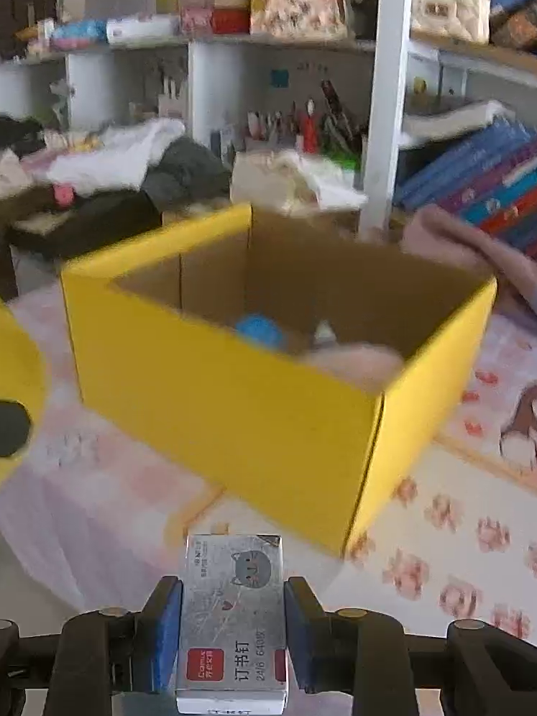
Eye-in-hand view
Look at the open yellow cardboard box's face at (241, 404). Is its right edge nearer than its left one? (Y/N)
Y
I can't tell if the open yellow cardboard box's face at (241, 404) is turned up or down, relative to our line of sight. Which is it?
Down
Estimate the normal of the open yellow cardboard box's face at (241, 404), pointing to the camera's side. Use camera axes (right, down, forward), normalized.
(-0.58, 0.41, -0.71)
